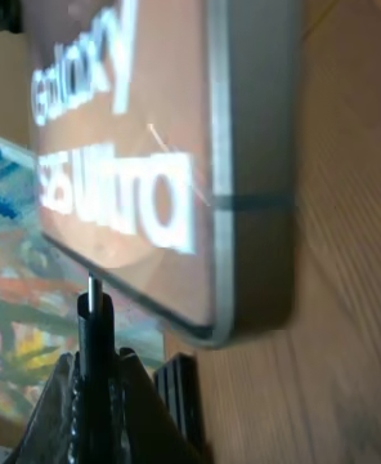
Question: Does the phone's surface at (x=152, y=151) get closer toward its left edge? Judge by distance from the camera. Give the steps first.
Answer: Normal (right, down, forward): x=-0.85, y=0.10, z=-0.52
Result: No

